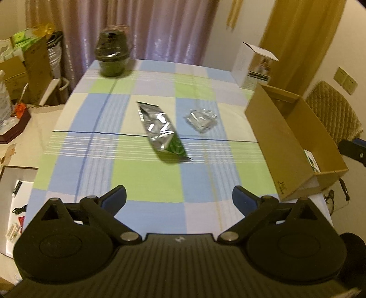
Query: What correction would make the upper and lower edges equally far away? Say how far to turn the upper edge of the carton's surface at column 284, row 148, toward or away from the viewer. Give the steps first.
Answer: Normal (right, down, forward): x=-0.99, y=-0.02, z=-0.17
Result: Turn it 1° toward the viewer.
